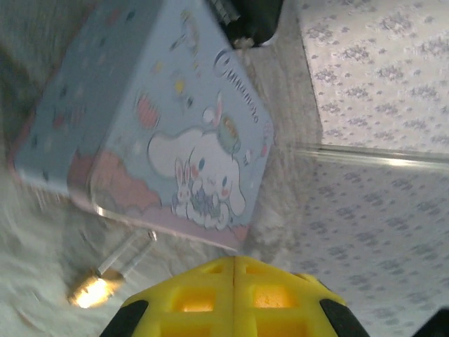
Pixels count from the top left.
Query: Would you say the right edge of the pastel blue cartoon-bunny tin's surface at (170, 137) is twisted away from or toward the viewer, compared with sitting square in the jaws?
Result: away
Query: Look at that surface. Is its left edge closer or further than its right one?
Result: closer
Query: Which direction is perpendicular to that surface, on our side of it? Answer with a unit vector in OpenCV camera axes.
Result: [0.86, 0.12, -0.50]
